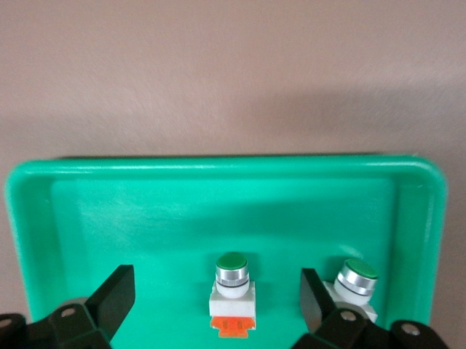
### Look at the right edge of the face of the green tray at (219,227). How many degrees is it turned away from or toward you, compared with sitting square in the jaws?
4° toward me

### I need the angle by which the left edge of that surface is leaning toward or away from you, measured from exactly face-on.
8° away from me

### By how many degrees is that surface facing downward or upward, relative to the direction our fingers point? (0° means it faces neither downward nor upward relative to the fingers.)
8° downward

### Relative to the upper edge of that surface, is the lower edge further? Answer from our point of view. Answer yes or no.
yes

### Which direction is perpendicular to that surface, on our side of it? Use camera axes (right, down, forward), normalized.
[-0.08, 0.21, -0.97]

